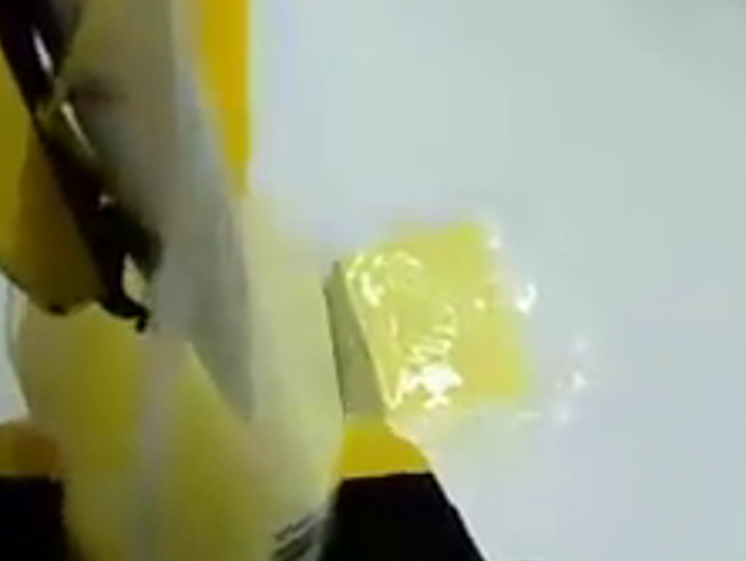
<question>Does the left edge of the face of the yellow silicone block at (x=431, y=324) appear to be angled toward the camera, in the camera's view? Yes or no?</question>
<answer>yes</answer>
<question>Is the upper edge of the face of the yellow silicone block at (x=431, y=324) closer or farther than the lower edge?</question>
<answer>farther</answer>
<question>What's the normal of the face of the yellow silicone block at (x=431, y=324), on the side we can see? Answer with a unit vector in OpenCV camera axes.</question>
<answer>[0.17, -0.45, -0.88]</answer>
